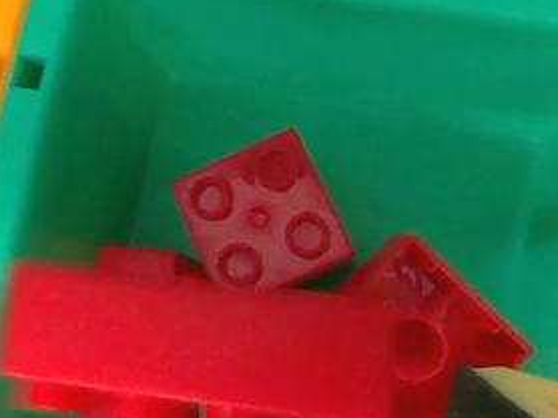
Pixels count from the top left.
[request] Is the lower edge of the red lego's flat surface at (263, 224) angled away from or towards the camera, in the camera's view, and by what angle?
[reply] 8° towards.
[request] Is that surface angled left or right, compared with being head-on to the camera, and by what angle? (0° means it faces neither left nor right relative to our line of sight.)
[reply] 5° left.
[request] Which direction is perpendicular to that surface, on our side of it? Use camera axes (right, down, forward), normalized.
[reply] [-0.08, -0.16, -0.99]
